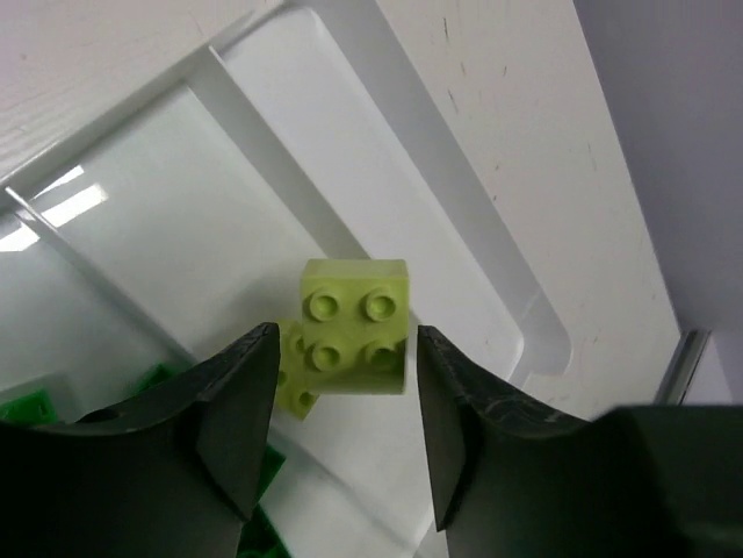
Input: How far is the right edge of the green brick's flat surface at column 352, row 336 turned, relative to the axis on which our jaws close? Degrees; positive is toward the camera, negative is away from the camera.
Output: 3
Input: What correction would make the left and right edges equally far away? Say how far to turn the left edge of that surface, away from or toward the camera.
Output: turn it toward the camera by 6 degrees
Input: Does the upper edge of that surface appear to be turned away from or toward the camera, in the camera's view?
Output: toward
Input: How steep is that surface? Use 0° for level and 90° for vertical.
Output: 43 degrees
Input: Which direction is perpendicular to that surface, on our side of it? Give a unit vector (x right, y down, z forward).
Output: x=-0.05, y=0.24, z=-0.97
